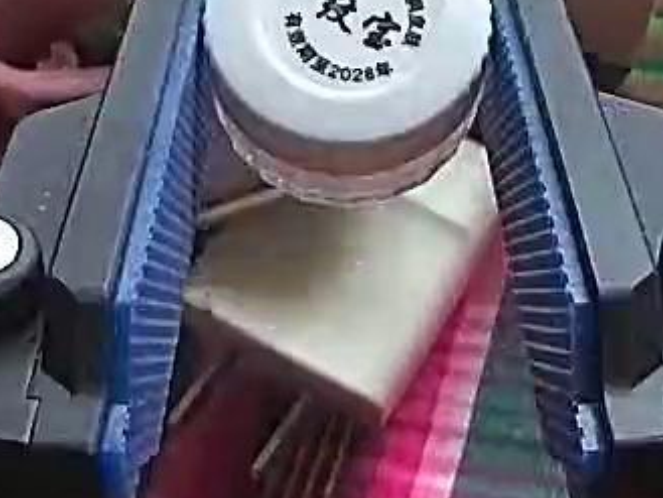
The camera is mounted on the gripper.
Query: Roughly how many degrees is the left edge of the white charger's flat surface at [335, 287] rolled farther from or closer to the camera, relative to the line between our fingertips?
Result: farther from the camera by 1°
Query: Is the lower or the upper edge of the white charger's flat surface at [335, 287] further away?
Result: the upper edge
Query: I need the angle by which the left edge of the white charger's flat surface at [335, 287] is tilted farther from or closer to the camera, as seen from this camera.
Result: farther from the camera by 1°
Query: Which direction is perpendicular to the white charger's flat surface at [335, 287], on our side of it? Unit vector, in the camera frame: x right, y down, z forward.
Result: (-0.02, -0.30, -0.96)
